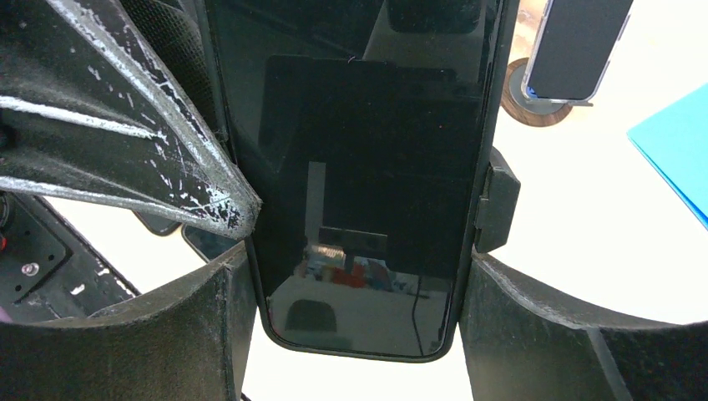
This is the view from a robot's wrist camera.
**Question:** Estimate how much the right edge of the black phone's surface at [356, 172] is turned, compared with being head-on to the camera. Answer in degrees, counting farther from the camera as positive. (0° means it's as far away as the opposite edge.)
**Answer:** -7

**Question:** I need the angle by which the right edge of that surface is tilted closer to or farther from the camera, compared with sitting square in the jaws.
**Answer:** Closer by 5 degrees

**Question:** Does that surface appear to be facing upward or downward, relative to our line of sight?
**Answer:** Down

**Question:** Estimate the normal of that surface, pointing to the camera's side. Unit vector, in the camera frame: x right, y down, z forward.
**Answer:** x=-0.11, y=0.49, z=-0.87

